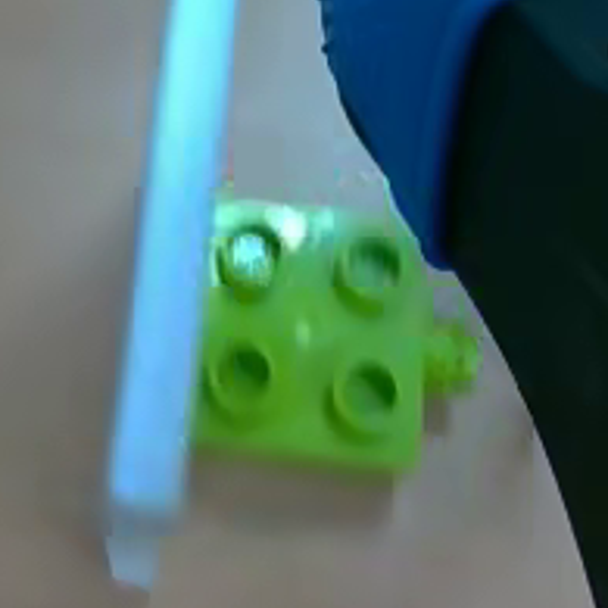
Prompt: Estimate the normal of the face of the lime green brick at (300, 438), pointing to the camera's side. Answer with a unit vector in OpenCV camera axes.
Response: x=0.13, y=-0.11, z=-0.99

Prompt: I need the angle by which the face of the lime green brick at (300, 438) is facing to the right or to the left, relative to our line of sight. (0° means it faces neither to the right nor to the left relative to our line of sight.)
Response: 7° to the right.

